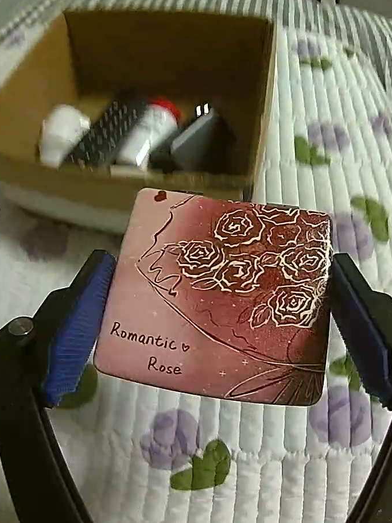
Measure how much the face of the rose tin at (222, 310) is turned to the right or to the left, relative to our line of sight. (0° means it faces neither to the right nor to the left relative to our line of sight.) left by 1 degree
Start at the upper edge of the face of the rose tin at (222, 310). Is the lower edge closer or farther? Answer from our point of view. closer
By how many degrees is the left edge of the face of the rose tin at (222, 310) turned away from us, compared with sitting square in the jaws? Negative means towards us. 1
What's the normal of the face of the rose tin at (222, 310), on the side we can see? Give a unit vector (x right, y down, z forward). [-0.08, -0.32, -0.94]
